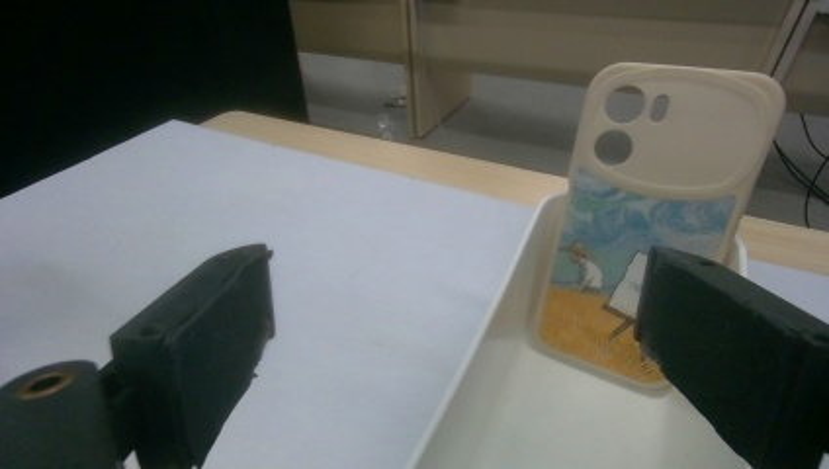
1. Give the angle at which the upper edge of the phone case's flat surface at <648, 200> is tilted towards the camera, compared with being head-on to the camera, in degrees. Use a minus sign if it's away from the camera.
12
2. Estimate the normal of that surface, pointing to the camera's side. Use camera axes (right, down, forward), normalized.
x=-0.51, y=0.28, z=-0.82
